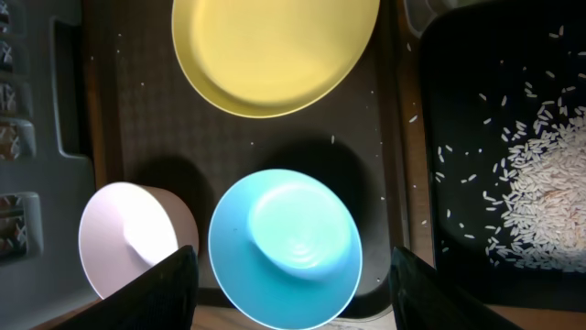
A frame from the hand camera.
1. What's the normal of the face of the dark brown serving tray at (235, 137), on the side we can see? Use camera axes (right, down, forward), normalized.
(-0.31, 0.03, -0.95)
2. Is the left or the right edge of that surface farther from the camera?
left
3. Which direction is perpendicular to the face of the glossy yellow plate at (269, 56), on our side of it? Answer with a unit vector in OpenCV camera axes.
(-0.30, 0.03, -0.95)
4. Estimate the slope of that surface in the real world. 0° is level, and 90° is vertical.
0 degrees
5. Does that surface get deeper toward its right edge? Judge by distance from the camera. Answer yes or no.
no
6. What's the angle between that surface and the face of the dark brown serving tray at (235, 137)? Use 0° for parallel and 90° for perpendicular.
1 degree
